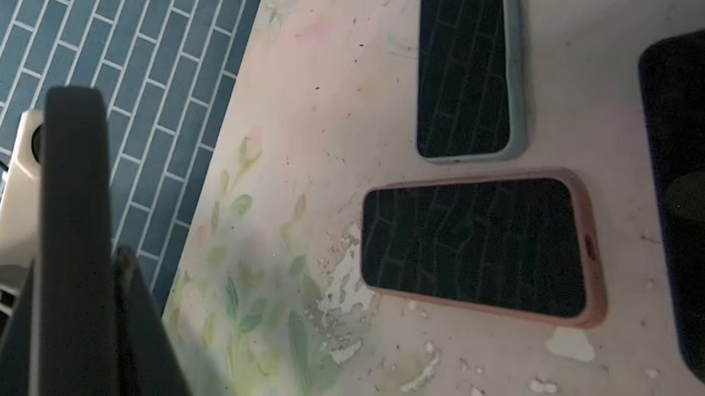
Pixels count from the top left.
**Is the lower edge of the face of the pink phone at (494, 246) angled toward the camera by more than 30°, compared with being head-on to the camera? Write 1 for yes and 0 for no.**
0

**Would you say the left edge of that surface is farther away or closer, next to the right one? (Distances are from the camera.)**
Farther away.

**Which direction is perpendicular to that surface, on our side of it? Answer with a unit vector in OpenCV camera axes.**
(-0.73, -0.27, -0.63)

